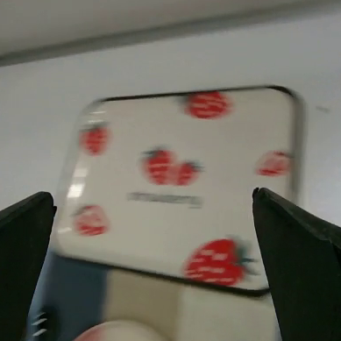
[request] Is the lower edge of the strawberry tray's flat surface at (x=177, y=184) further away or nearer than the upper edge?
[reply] Nearer
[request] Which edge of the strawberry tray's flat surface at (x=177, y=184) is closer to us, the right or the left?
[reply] Right
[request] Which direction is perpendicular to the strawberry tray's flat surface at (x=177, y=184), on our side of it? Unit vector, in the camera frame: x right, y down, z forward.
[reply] x=-0.42, y=-0.33, z=-0.85
